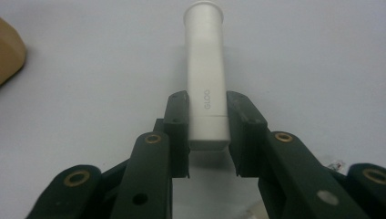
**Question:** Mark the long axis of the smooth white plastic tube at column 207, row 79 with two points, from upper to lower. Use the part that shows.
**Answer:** column 202, row 1 and column 212, row 150

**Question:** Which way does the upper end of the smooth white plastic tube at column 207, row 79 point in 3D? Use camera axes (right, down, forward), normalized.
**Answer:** (-0.03, -0.92, 0.39)

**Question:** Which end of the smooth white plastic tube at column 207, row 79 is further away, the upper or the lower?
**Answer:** The upper end

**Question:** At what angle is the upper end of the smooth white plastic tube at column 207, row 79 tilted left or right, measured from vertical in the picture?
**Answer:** Left by 4 degrees

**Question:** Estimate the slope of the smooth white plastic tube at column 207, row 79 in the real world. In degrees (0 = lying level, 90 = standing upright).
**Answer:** 6 degrees

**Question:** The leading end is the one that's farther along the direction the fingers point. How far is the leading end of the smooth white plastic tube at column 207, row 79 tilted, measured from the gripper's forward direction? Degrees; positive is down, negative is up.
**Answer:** -50

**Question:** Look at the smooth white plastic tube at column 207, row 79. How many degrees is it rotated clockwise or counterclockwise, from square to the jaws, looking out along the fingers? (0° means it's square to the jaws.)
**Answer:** Counterclockwise by 2 degrees

